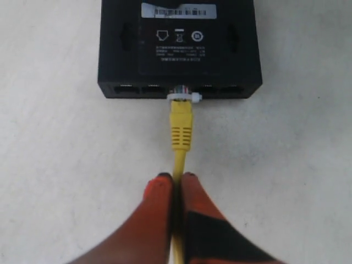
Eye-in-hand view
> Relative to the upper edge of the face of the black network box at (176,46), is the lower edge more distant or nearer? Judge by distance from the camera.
nearer
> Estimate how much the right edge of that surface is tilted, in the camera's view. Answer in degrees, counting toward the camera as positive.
-4
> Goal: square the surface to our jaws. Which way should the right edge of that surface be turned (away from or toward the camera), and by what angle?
turn it 3 degrees toward the camera
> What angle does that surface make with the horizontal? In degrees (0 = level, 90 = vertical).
1 degree
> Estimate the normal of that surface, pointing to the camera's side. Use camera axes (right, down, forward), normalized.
[0.06, -0.17, -0.98]
